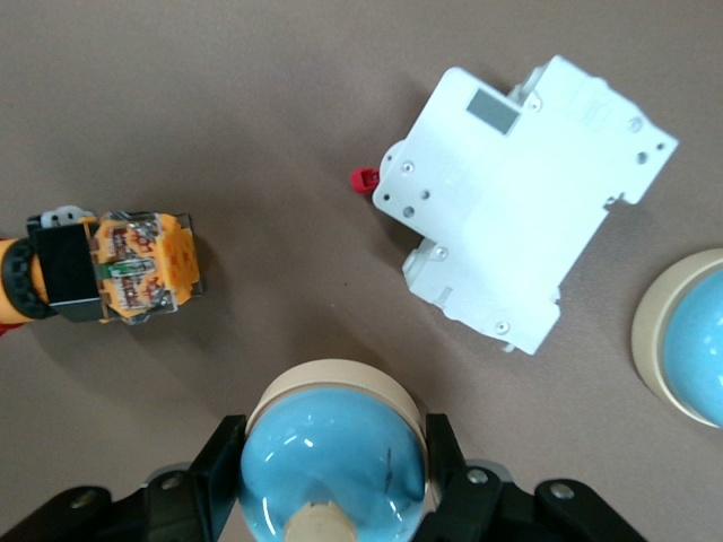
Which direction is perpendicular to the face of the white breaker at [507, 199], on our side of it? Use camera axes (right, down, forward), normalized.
[-0.04, 0.14, -0.99]
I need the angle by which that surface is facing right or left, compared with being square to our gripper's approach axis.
left by 3 degrees
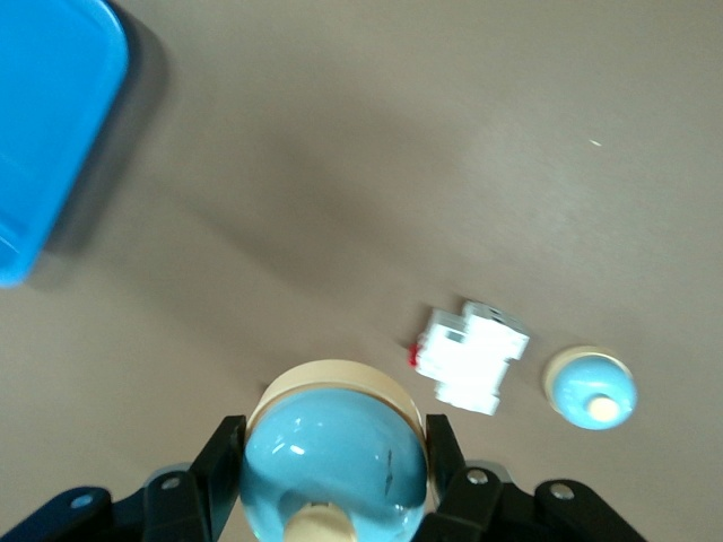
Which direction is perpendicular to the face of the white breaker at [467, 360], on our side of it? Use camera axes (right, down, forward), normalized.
[-0.15, 0.27, -0.95]
